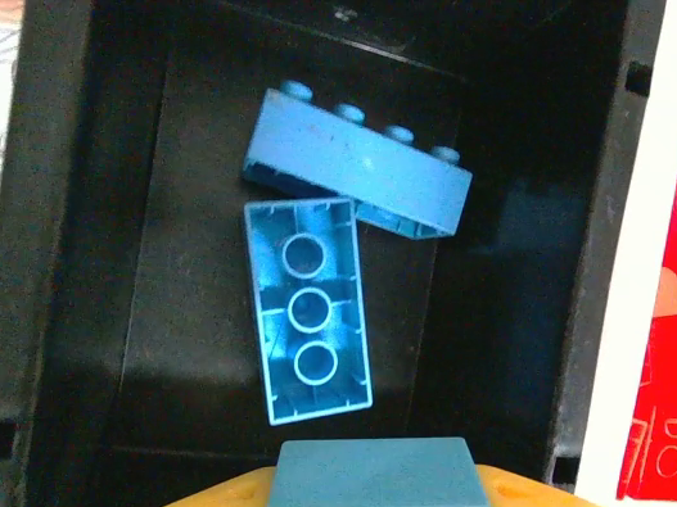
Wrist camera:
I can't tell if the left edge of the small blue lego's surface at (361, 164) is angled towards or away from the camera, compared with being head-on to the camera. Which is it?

towards the camera

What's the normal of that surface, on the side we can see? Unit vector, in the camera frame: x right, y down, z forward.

[0.21, -0.01, -0.98]

